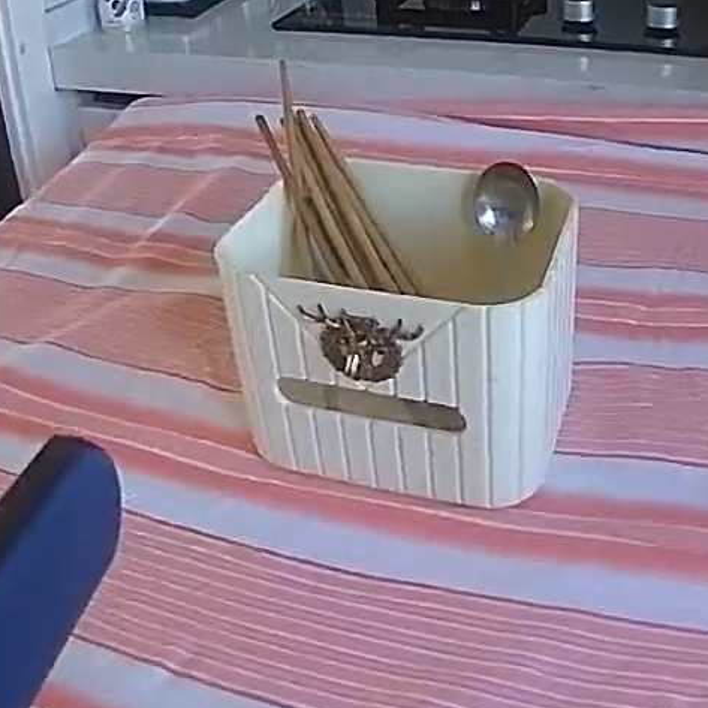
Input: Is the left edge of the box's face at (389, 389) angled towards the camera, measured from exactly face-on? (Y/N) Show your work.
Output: Normal (right, down, forward): x=-0.36, y=0.59, z=-0.72
Result: N
